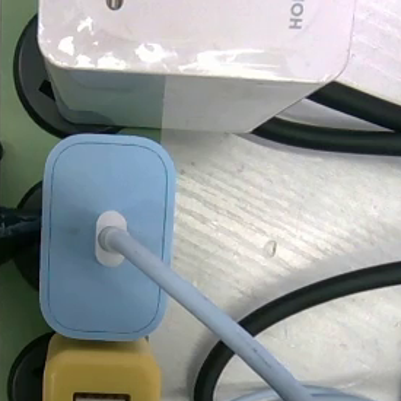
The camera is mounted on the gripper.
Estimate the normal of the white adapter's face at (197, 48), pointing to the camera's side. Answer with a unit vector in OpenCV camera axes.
[0.05, -0.02, -1.00]
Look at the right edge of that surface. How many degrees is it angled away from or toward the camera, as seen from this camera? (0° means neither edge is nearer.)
Away by 2 degrees
